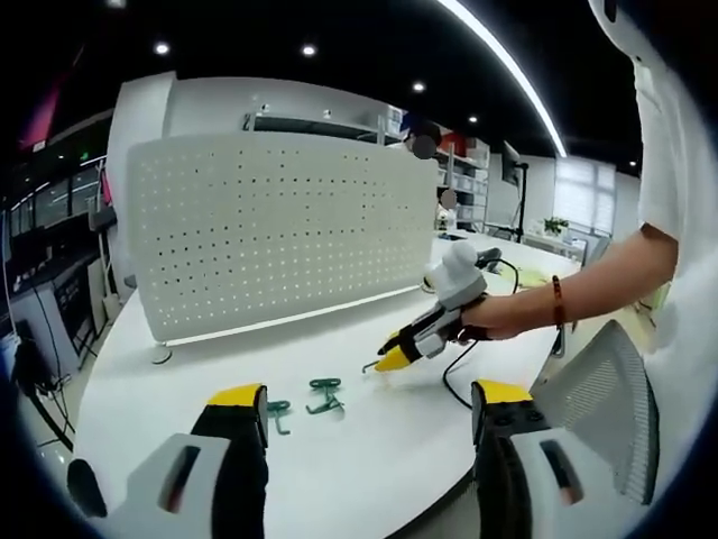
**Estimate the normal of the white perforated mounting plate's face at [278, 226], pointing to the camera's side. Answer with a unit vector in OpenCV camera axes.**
(0.55, 0.28, -0.79)

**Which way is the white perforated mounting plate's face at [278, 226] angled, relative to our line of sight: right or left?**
Right

